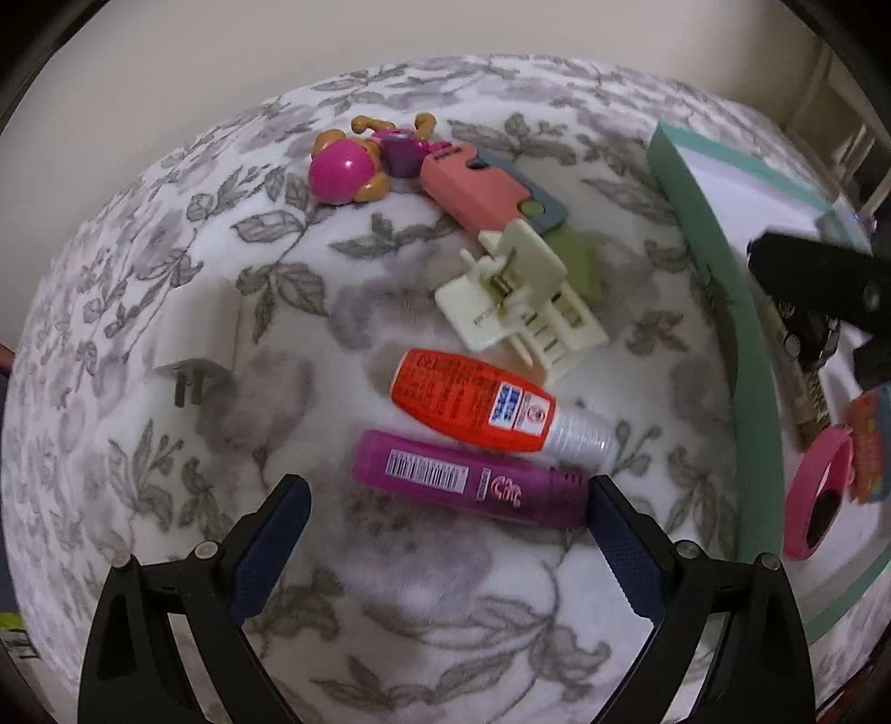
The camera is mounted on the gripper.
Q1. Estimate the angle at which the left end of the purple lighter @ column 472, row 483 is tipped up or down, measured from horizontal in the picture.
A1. 13° up

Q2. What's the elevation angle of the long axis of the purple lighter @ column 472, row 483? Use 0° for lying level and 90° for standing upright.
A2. 2°

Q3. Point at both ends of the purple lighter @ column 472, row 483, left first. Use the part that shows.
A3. column 356, row 452 and column 589, row 506

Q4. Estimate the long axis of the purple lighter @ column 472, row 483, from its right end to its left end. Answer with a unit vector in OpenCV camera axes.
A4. x=-0.97, y=-0.22, z=0.12

